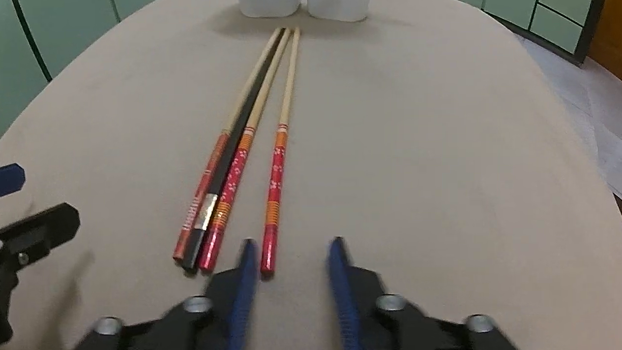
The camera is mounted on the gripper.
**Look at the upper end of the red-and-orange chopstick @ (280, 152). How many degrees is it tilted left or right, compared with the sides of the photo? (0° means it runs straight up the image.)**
8 deg right

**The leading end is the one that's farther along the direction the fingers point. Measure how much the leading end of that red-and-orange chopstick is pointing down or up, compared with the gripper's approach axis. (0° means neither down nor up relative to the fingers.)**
35 deg up

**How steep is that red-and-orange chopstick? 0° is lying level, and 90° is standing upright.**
0 deg

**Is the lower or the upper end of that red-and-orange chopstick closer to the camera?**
Lower

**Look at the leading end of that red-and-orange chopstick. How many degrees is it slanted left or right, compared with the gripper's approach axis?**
5 deg right

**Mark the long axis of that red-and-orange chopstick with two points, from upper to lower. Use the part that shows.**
(297, 27) and (264, 277)

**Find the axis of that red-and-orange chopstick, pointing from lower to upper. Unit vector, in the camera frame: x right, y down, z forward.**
[0.03, -0.77, 0.63]

